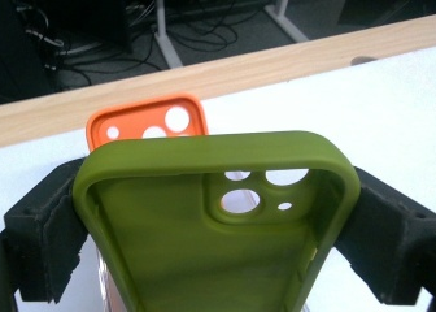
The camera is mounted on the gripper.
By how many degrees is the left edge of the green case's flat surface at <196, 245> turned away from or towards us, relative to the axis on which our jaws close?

Towards by 1 degree

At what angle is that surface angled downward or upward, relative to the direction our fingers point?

Down by 16 degrees

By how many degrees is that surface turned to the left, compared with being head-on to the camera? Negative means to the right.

-5

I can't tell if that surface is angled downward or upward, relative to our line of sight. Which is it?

Down

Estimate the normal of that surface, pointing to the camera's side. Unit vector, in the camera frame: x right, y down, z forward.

[0.13, 0.55, -0.83]

